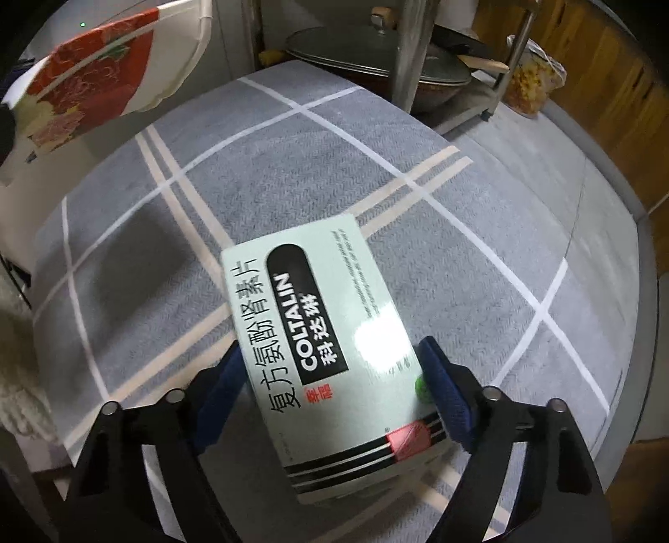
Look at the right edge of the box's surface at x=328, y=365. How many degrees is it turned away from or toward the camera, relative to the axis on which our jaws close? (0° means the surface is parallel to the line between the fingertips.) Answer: 2 deg away.
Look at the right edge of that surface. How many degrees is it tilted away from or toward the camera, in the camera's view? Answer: 0 deg.
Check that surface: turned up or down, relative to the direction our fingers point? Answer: Up.
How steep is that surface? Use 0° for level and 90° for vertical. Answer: 2 deg.
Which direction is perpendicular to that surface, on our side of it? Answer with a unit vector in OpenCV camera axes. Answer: x=0.03, y=-0.42, z=-0.91
